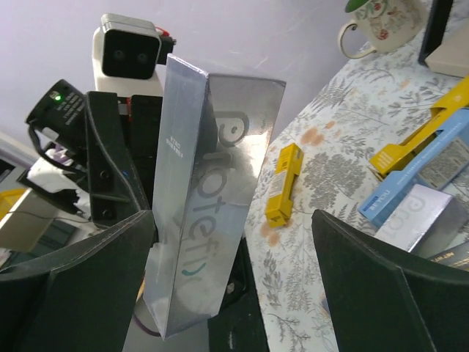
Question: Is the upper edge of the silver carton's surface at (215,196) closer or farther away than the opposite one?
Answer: Closer.

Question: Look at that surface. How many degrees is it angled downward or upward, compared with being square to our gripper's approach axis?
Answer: 15 degrees up.

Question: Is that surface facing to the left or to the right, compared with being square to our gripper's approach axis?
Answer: Right.

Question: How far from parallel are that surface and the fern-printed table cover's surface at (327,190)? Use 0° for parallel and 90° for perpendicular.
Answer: 72 degrees.

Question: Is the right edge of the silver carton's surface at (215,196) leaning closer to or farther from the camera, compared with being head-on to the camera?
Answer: Farther.

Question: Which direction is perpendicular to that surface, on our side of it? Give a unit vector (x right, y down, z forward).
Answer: x=0.42, y=0.51, z=-0.75

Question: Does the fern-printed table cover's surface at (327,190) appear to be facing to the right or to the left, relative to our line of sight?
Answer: Left.

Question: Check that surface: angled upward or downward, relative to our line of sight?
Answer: Up.

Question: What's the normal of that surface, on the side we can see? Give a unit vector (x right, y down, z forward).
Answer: x=-0.75, y=-0.55, z=-0.37

